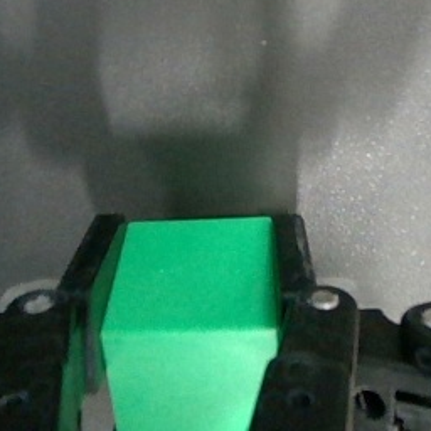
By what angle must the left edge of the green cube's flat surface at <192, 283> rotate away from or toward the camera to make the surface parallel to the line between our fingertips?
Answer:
turn it toward the camera by 2°
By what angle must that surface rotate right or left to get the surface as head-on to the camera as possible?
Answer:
turn it right by 8°
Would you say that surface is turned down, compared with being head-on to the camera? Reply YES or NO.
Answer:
NO
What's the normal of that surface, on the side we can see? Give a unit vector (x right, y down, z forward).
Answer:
x=-0.08, y=-0.77, z=-0.63
